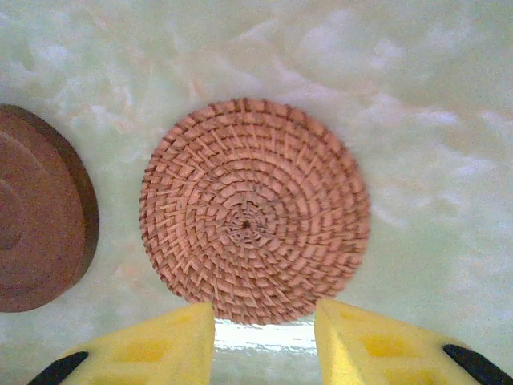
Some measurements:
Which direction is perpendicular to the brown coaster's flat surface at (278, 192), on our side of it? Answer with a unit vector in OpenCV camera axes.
x=-0.14, y=0.21, z=-0.97

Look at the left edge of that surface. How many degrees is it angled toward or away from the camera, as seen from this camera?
Away from the camera by 4 deg.

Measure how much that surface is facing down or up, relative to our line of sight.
Down by 12 deg.

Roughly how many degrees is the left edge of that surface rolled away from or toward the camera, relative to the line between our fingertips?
Away from the camera by 7 deg.

